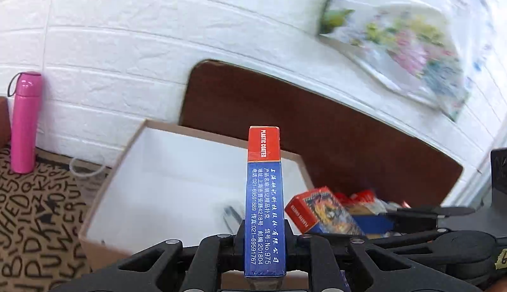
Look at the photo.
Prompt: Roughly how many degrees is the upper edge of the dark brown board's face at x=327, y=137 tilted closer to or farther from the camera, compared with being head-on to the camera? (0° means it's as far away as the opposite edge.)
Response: 30 deg closer

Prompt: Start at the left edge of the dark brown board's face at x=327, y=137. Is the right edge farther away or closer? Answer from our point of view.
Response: Farther away

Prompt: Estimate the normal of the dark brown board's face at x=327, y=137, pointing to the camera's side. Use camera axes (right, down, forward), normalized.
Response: (0.10, 0.49, -0.86)

